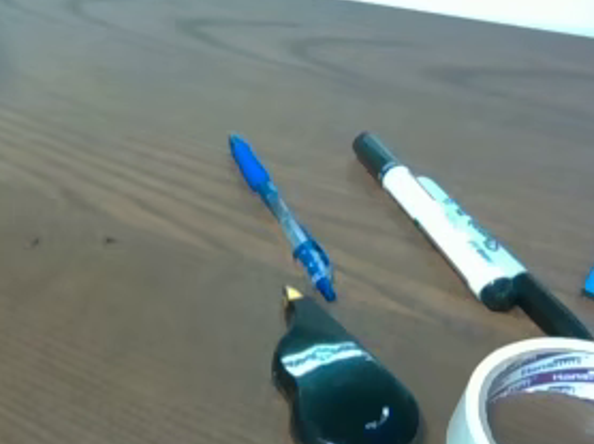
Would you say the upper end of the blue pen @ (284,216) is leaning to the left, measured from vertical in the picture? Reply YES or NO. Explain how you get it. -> Ends: upper (230,136); lower (338,297)
Result: YES
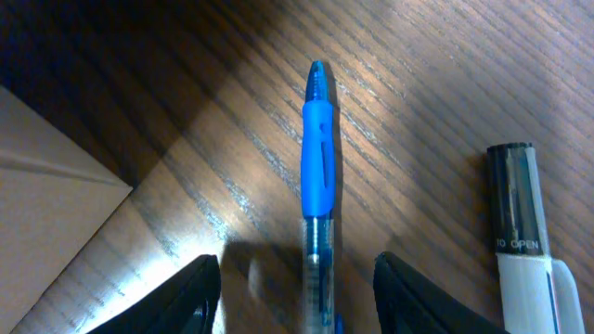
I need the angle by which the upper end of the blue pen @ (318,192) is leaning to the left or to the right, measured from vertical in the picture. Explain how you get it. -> Ends: upper (318,61); lower (317,333)
Result: 0 deg
